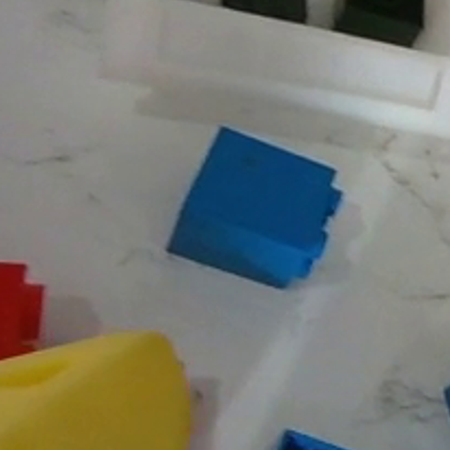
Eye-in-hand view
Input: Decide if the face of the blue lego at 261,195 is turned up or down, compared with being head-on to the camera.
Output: up
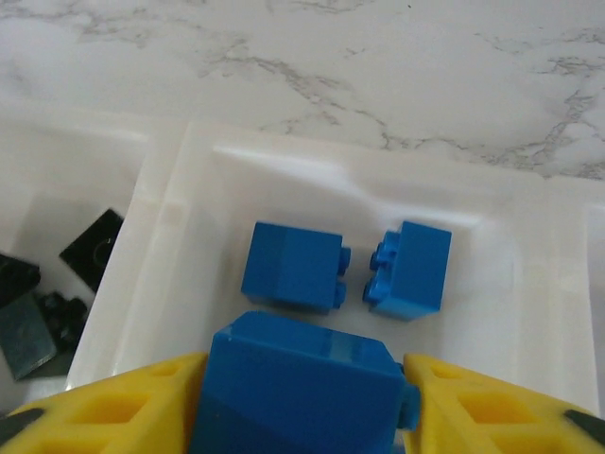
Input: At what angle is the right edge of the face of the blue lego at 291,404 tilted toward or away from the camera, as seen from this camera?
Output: toward by 5 deg
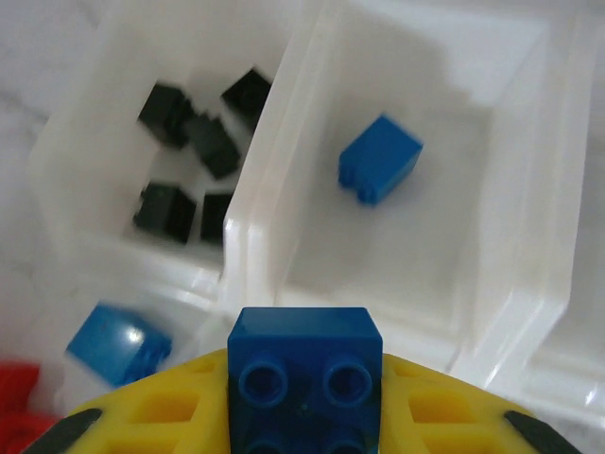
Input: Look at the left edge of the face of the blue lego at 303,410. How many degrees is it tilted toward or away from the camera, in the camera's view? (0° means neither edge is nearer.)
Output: 0 deg
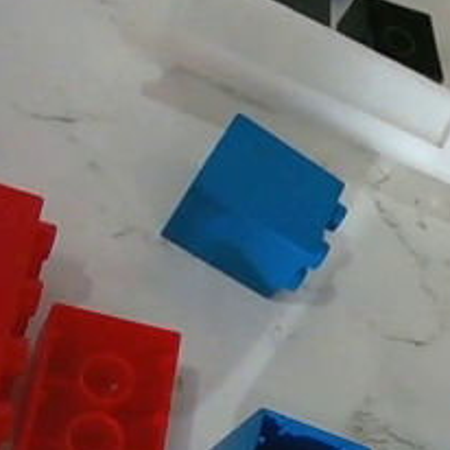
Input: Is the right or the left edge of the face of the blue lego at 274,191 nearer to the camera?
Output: left
